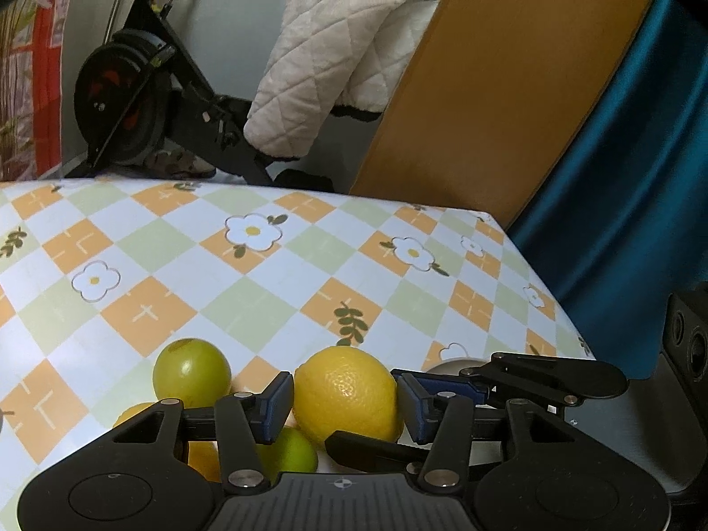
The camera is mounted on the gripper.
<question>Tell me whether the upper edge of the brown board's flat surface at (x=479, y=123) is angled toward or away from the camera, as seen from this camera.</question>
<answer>Toward.</answer>
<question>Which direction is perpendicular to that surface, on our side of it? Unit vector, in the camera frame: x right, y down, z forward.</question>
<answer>x=-0.14, y=0.63, z=-0.77</answer>
